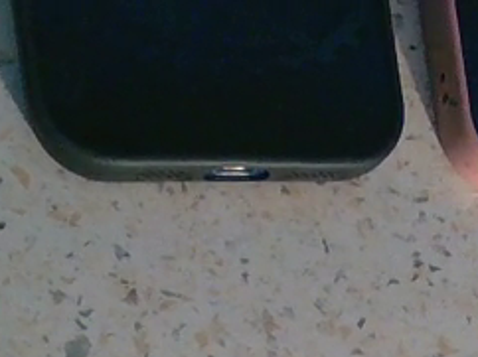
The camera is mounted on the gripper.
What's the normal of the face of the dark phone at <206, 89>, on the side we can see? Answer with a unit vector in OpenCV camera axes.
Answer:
[0.28, -0.39, -0.88]
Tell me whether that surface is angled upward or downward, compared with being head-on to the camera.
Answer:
up
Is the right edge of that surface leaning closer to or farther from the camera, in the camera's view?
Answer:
farther
